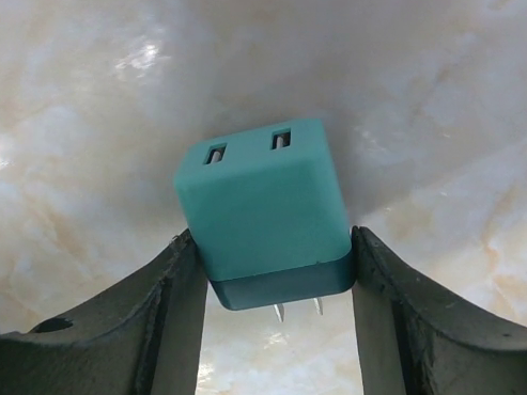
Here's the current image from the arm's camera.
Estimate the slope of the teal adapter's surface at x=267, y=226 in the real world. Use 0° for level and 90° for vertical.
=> 6 deg.
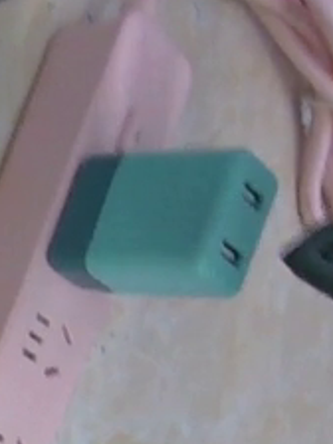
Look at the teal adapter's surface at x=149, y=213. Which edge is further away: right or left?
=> Left.
